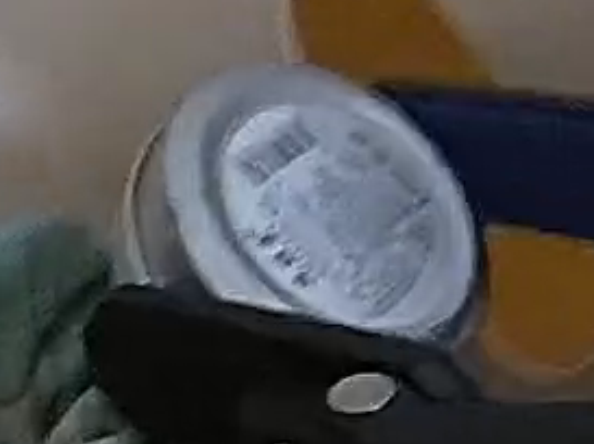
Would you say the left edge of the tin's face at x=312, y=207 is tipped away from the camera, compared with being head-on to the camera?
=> No.
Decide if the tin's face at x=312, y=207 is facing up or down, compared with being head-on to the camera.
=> Up.
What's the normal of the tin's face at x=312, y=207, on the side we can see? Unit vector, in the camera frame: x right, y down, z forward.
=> x=0.38, y=-0.59, z=-0.72
